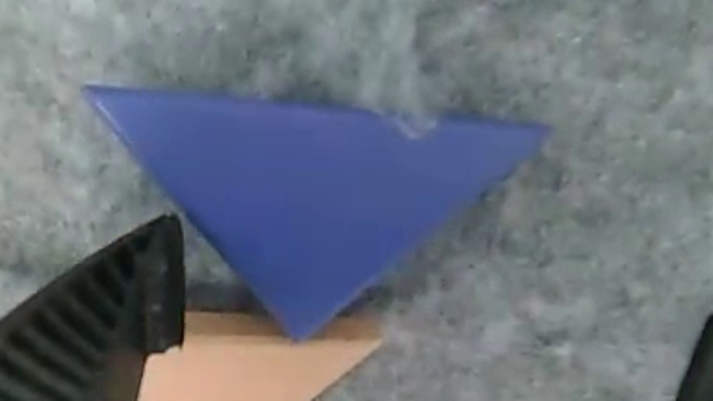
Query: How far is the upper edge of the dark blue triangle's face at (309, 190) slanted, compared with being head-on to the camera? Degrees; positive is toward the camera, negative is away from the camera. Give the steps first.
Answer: Normal (right, down, forward): (0.16, 0.27, -0.95)
Result: 15
